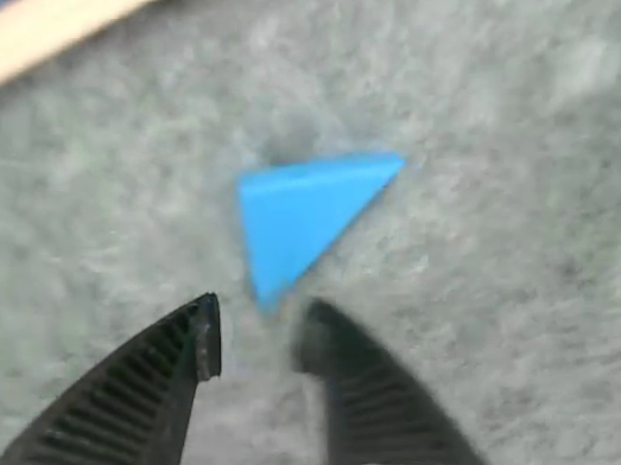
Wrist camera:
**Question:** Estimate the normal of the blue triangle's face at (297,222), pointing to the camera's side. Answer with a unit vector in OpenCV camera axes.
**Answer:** [0.13, 0.52, -0.84]

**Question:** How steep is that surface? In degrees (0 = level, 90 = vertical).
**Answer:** 6 degrees.

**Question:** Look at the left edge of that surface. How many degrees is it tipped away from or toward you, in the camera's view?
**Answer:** Toward by 7 degrees.

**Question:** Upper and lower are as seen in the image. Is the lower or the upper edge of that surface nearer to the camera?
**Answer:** Upper.

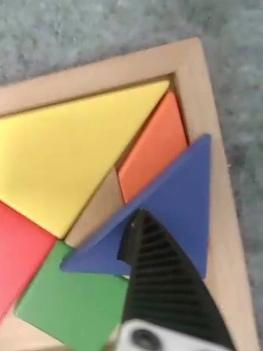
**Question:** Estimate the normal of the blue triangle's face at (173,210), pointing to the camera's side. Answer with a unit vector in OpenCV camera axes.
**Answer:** [0.25, 0.21, -0.95]

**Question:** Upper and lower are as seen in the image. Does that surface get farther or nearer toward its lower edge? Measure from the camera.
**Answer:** Farther.

